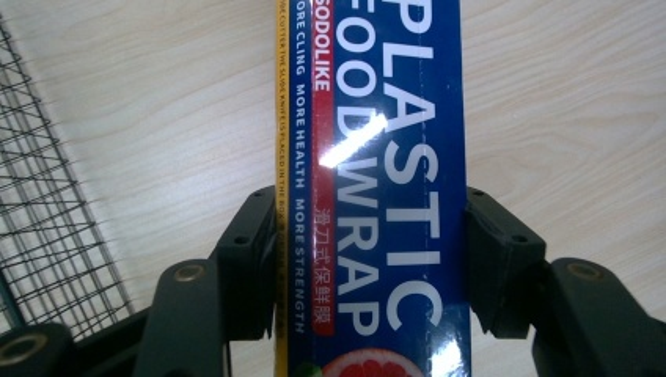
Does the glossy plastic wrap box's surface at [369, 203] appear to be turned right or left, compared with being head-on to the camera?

Right.

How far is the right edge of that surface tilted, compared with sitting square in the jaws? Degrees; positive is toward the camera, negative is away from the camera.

-8

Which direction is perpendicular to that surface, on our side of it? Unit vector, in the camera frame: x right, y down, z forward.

(0.14, -0.13, -0.98)

